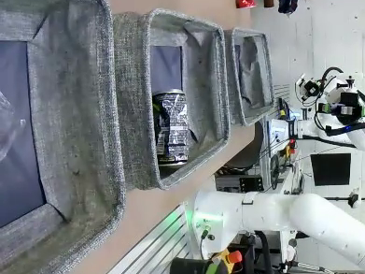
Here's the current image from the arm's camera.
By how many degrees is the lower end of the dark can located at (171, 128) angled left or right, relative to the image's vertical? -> 6 degrees right.
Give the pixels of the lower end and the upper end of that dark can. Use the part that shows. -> (175, 165) and (167, 90)
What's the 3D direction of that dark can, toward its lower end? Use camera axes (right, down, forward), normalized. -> x=0.12, y=0.99, z=0.02
